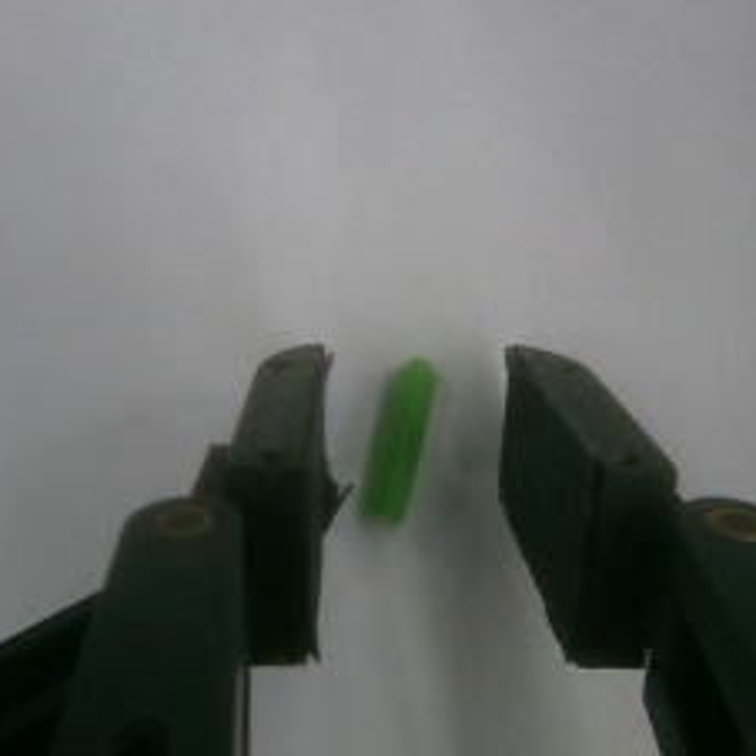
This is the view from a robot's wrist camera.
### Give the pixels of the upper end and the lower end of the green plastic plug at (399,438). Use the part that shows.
(419,357) and (378,521)

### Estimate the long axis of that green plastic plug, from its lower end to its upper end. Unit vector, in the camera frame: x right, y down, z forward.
[0.24, -0.97, 0.03]

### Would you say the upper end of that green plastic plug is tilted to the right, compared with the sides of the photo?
Yes.

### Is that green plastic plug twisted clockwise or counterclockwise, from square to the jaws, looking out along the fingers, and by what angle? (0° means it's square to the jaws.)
15 degrees CW.

